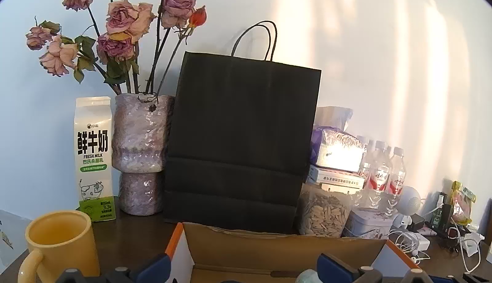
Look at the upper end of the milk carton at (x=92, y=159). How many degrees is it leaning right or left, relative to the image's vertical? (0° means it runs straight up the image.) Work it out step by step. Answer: Ends: upper (x=93, y=96); lower (x=98, y=222)
Result: 2 deg left.
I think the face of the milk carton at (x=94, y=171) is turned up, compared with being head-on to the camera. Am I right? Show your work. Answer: Normal (right, down, forward): x=0.64, y=0.15, z=-0.76
Result: No.
